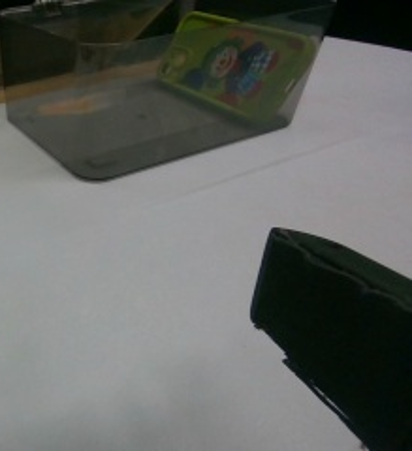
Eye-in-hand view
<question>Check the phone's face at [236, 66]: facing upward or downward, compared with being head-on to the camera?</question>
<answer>down</answer>
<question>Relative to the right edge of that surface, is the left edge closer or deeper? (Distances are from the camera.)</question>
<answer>closer</answer>
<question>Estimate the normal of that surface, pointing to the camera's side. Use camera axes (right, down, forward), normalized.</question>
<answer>x=0.69, y=0.52, z=-0.51</answer>
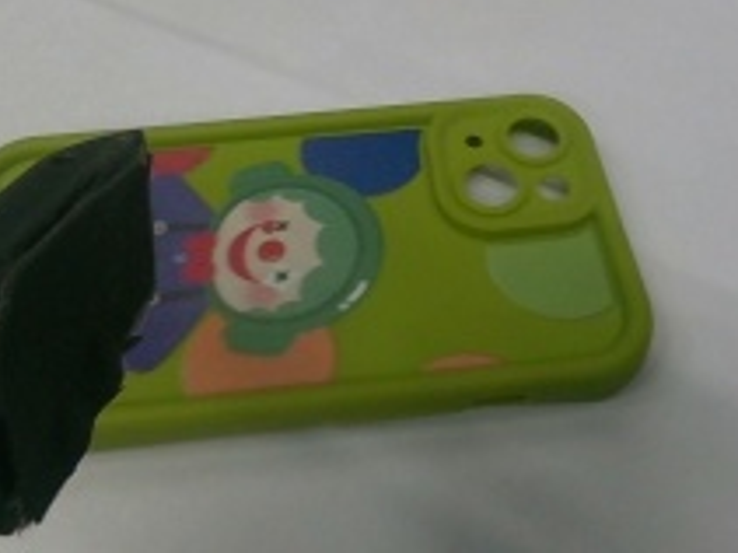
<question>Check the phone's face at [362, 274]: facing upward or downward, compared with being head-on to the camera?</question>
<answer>up</answer>
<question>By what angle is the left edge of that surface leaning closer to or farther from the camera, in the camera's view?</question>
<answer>3 deg farther</answer>
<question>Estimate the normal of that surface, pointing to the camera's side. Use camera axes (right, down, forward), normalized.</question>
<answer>x=-0.05, y=-0.47, z=-0.88</answer>
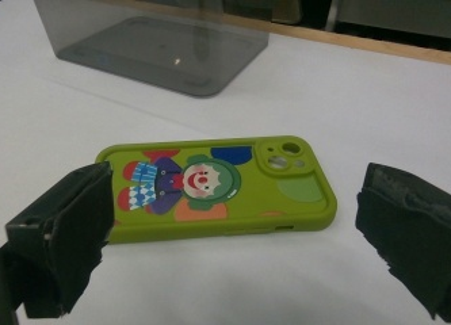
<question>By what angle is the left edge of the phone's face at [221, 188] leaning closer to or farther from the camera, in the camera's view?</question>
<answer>1 deg closer</answer>
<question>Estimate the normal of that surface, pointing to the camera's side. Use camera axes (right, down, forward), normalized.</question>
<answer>x=0.02, y=-0.72, z=-0.70</answer>
